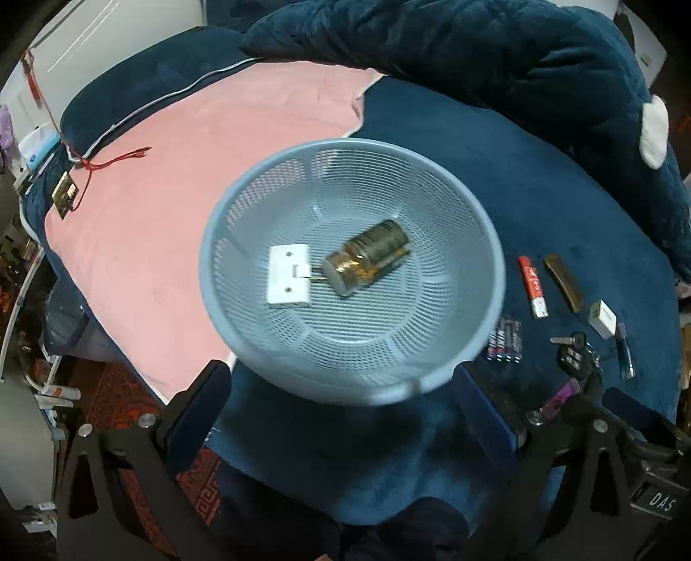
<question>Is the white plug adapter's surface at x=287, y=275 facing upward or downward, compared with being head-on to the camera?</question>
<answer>Upward</answer>
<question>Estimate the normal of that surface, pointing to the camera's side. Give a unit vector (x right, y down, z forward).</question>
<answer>[0.08, -0.42, -0.90]</answer>
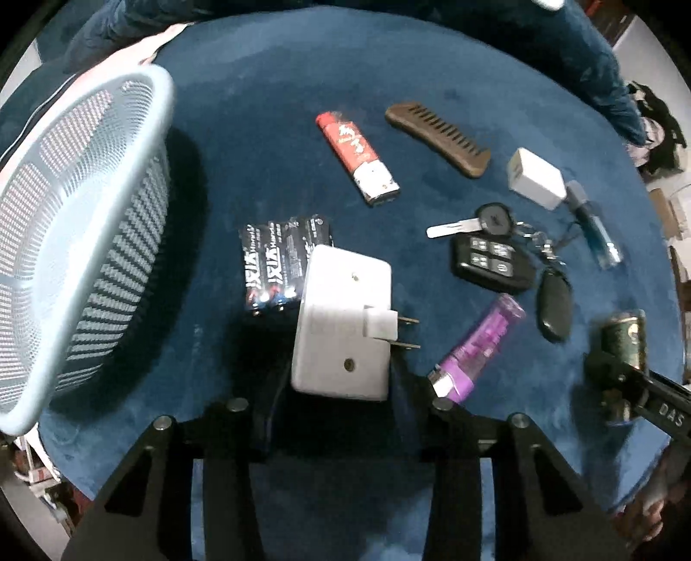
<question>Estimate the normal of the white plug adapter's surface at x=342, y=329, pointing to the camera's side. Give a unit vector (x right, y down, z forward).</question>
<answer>[0.26, -0.38, -0.89]</answer>
